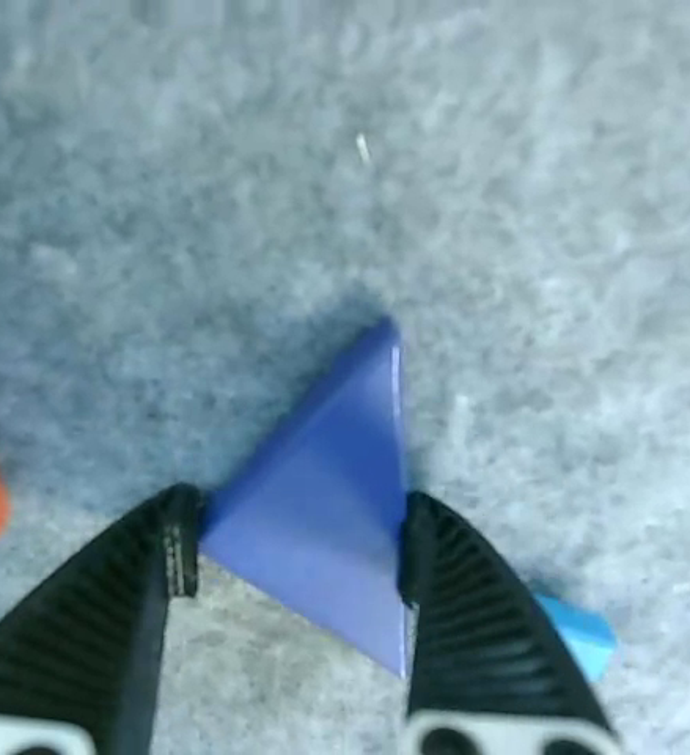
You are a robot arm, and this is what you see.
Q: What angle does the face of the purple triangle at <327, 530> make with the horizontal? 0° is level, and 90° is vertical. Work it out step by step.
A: Normal (right, down, forward): x=0.03, y=0.45, z=-0.89
Up: x=0.08, y=0.42, z=-0.90
Result: 3 degrees
